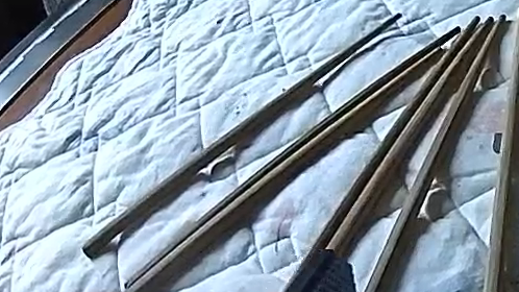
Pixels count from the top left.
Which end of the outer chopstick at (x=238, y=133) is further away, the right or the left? right
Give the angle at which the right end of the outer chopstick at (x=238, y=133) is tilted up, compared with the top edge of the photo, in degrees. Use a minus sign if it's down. 37
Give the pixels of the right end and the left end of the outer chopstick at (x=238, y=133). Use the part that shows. (x=400, y=19) and (x=85, y=254)
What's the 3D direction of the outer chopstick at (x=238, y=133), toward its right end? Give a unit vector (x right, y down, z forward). x=0.79, y=-0.57, z=0.23
